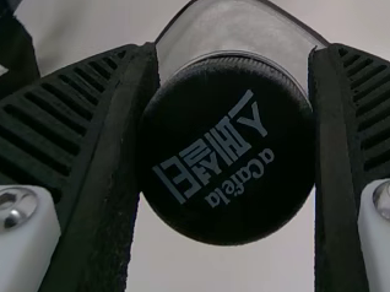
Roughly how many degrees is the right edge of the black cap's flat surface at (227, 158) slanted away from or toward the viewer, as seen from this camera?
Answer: toward the viewer by 4 deg
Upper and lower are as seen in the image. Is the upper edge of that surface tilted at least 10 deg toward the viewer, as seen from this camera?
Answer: yep
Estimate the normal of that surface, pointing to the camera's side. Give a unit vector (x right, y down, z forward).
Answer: x=-0.13, y=0.33, z=-0.93
